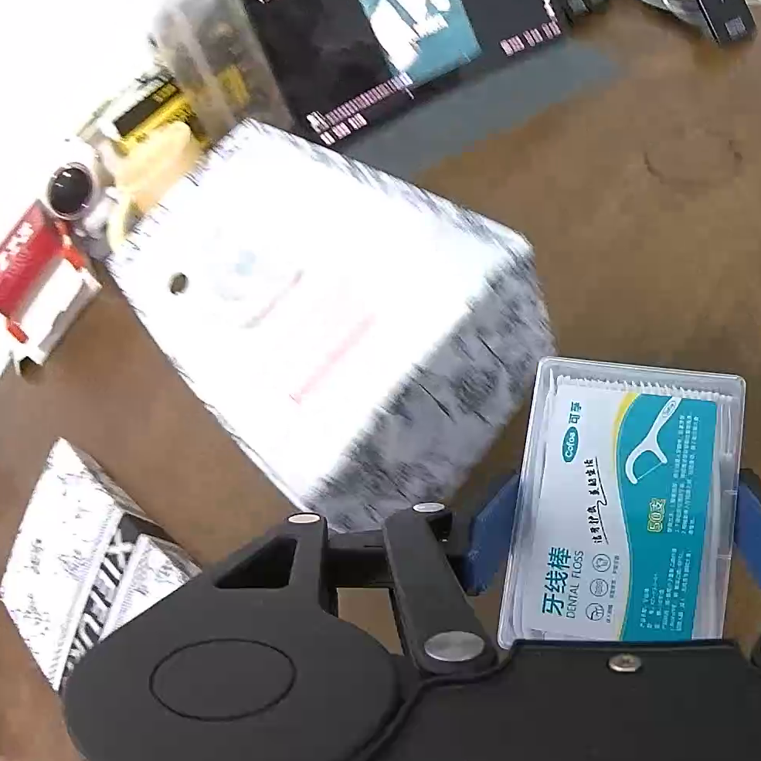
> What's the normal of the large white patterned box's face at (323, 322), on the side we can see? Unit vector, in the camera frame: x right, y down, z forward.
x=-0.39, y=-0.49, z=-0.78
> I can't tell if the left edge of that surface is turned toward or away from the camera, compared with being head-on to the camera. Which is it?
away from the camera
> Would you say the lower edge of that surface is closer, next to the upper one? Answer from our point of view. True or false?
true
